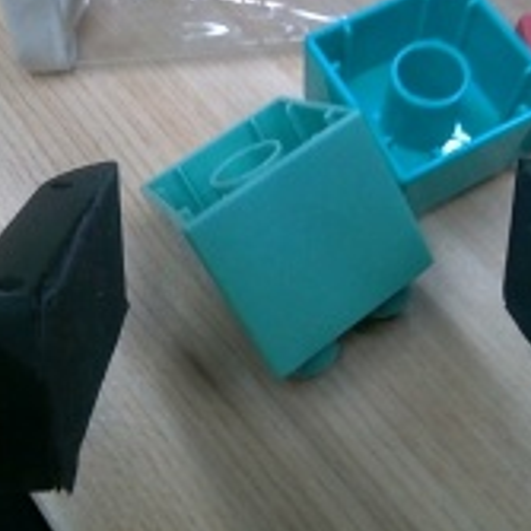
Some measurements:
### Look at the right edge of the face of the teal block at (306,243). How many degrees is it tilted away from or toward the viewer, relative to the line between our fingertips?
away from the viewer by 19 degrees

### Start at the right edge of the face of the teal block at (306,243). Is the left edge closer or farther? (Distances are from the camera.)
closer

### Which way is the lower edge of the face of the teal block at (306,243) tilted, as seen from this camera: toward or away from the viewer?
away from the viewer

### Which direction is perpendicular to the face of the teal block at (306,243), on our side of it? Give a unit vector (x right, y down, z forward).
x=0.35, y=0.26, z=-0.90

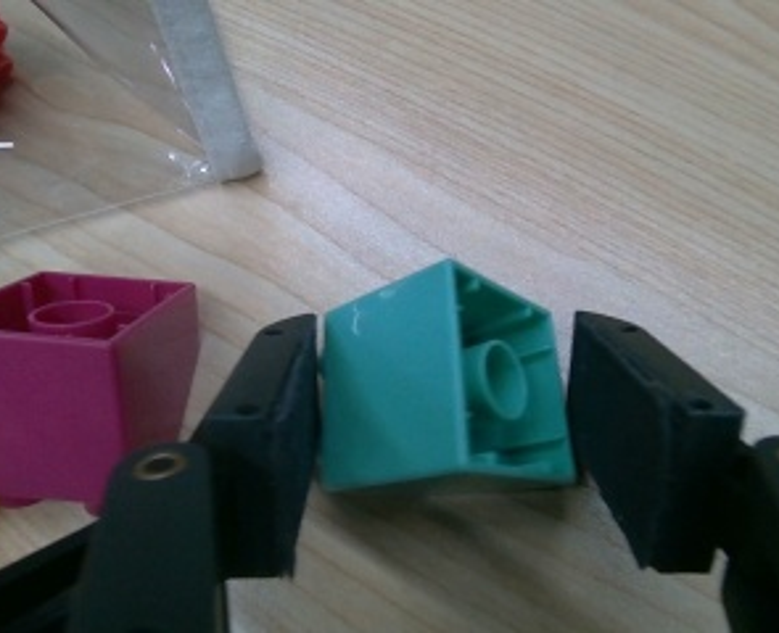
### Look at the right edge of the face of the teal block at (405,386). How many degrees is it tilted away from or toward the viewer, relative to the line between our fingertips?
toward the viewer by 42 degrees

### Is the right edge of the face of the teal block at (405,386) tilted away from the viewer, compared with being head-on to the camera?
no

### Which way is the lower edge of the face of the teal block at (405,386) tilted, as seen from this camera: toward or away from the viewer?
toward the viewer

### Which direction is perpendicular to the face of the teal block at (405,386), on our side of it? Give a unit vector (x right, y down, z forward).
x=-0.66, y=-0.28, z=-0.69

